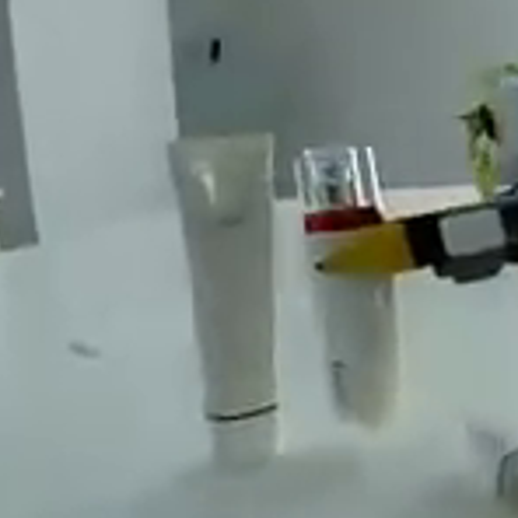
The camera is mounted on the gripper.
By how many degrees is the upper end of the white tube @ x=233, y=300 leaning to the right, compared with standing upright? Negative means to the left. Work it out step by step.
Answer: Ends: upper x=220, y=137; lower x=243, y=464
Axis, lower to upper (right, down, forward): x=-0.05, y=-0.98, z=-0.18
Up: x=-0.04, y=-0.98, z=-0.21
Result: 0
